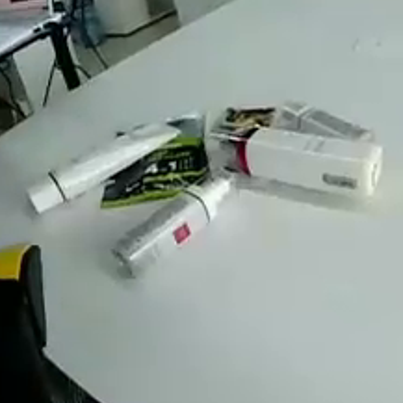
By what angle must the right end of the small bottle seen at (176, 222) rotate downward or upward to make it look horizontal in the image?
Turn it down by 37 degrees

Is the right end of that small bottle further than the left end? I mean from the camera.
Yes

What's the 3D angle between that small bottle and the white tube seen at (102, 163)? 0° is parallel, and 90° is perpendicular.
3 degrees

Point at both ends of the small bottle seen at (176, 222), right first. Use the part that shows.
(231, 179) and (120, 263)

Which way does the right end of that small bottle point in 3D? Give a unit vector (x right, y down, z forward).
(0.70, -0.56, 0.45)

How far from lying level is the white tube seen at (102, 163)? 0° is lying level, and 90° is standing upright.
2 degrees

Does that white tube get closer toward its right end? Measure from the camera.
No

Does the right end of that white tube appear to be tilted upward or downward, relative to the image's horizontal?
Up

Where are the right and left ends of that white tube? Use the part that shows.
(174, 122) and (31, 203)

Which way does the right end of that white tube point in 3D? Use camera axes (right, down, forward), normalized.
(0.73, -0.54, 0.41)

